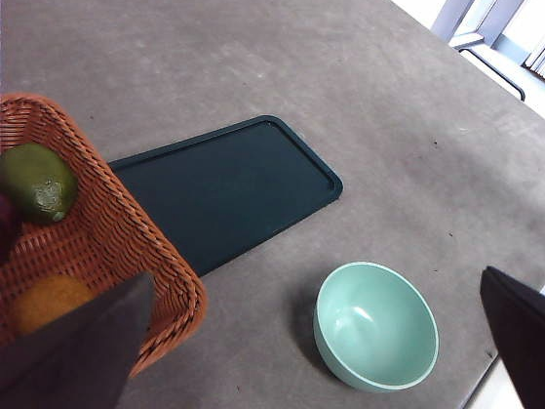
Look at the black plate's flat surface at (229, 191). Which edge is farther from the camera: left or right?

Right

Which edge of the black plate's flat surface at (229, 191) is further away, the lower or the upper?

Upper

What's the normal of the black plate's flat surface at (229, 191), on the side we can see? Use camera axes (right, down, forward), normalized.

x=0.27, y=-0.62, z=-0.73

